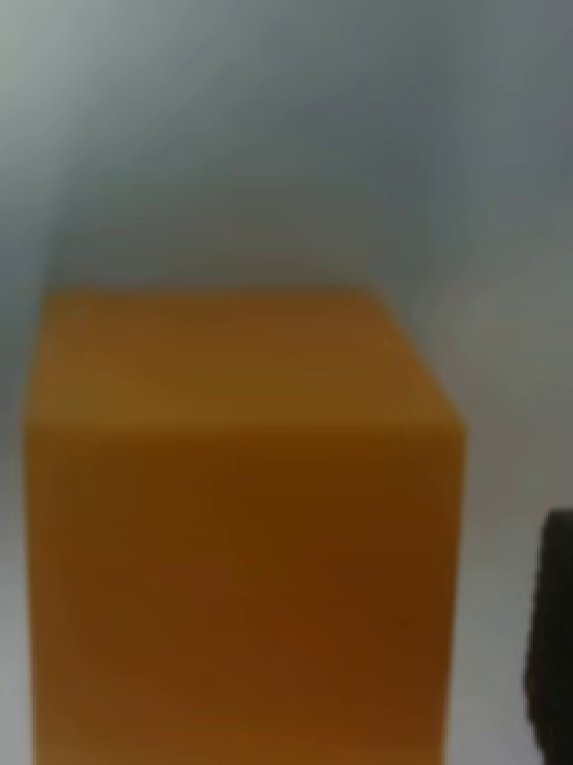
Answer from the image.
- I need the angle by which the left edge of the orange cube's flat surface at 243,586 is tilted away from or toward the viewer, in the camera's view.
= Toward by 6 degrees.
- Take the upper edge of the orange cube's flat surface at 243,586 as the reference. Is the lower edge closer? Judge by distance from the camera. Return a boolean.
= False
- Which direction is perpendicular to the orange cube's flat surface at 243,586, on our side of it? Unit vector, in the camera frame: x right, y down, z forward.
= x=0.14, y=0.33, z=-0.93
